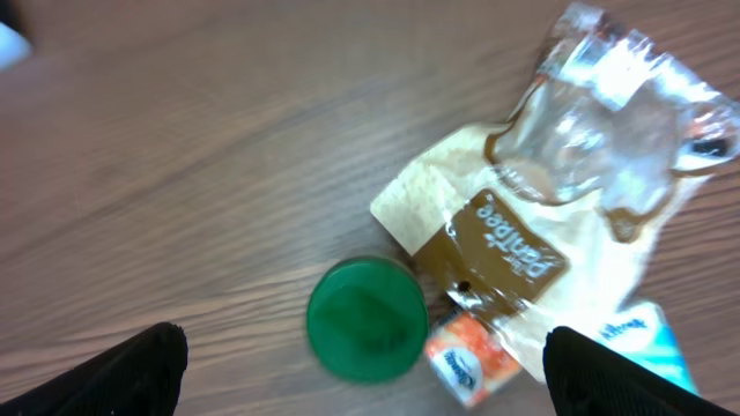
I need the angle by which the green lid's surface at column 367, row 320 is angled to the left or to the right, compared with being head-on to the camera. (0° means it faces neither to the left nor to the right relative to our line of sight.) 2° left
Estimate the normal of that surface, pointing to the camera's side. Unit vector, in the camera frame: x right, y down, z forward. [-0.02, -0.01, -1.00]
